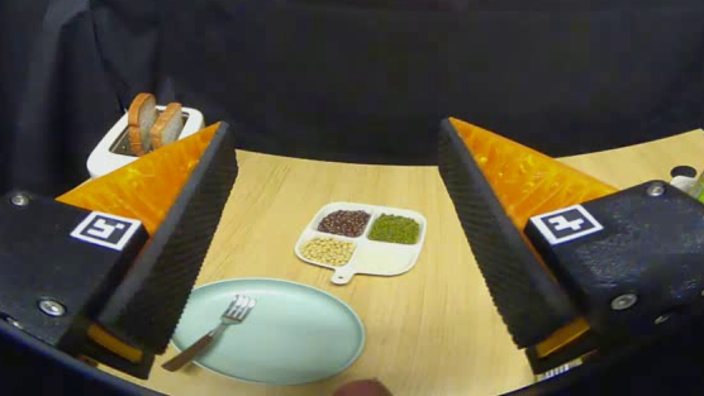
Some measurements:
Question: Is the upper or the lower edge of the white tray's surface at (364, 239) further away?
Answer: Upper

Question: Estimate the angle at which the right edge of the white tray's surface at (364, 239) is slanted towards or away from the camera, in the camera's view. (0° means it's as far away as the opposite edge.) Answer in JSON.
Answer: {"direction": "away", "degrees": 1}

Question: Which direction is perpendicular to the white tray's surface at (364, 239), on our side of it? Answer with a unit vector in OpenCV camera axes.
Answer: x=0.00, y=-0.75, z=-0.66

